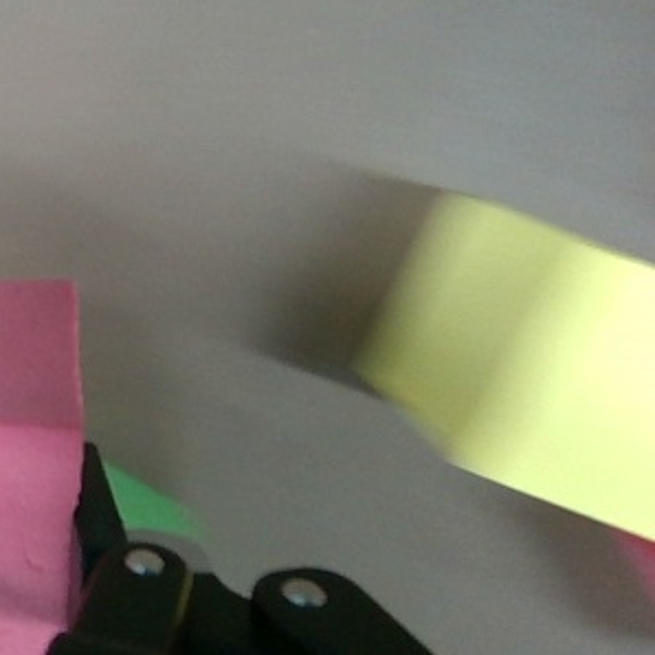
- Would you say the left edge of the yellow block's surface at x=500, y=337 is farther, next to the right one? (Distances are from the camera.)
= Yes
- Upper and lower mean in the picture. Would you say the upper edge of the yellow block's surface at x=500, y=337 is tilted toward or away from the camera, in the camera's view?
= Away from the camera
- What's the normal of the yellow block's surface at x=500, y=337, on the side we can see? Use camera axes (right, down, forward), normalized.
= [-0.78, -0.36, -0.51]
